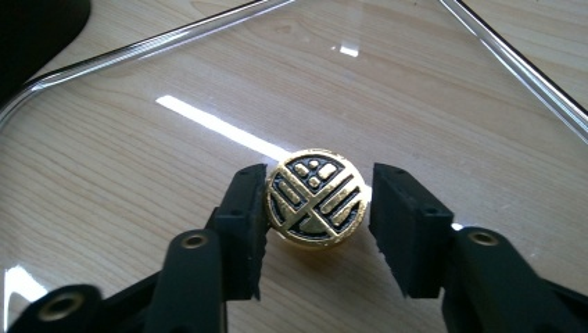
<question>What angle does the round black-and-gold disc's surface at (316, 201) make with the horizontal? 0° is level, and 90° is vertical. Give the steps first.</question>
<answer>Normal (right, down, forward): (-0.09, -0.38, -0.92)
Up: (-0.04, -0.42, -0.91)
Result: 4°</answer>
